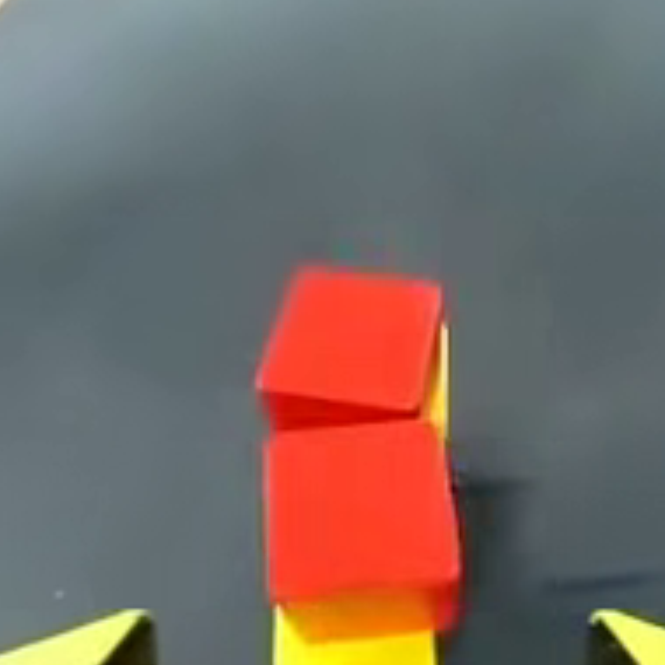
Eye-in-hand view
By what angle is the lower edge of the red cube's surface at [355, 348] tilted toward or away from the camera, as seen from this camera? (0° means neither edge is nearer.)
toward by 37°
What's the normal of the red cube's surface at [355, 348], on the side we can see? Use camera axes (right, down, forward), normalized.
[-0.12, -0.62, -0.78]
